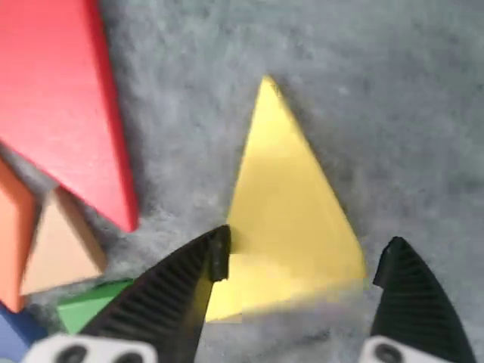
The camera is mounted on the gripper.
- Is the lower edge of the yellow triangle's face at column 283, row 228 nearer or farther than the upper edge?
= Farther
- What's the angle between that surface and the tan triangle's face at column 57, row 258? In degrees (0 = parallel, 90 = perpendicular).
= 9°
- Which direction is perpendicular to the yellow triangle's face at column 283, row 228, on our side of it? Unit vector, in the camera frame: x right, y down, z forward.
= [-0.17, 0.38, -0.91]
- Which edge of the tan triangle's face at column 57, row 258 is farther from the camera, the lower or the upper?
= The lower edge
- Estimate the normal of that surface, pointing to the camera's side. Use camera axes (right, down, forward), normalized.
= [-0.02, 0.39, -0.92]
